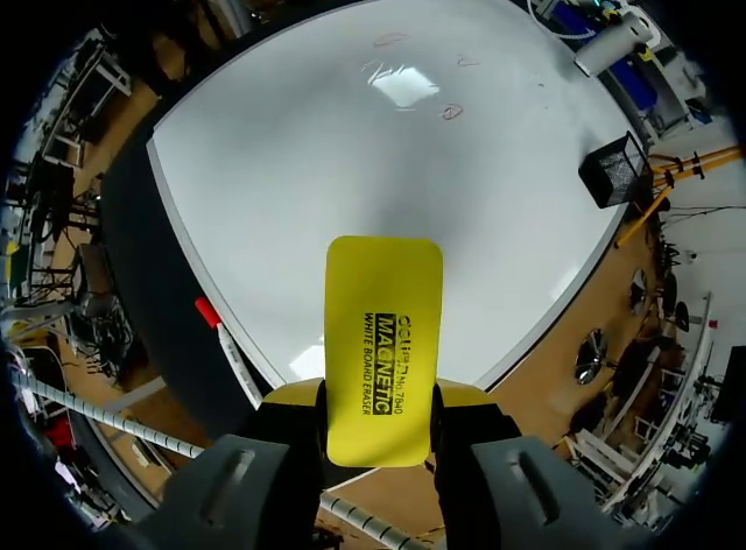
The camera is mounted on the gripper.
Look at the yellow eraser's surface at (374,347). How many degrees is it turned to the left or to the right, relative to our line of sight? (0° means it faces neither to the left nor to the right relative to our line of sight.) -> To the right by 3°.
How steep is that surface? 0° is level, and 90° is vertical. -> 10°.
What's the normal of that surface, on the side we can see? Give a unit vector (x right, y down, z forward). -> x=0.04, y=-0.18, z=-0.98
